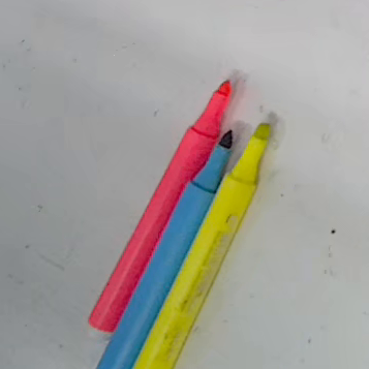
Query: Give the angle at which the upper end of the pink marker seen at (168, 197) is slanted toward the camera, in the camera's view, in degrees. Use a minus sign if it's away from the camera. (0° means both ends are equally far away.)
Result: 15
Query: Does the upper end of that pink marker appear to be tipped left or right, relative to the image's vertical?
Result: right
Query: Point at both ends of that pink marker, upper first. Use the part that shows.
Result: (231, 82) and (96, 328)
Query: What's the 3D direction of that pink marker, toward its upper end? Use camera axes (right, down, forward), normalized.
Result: x=0.45, y=-0.86, z=-0.24
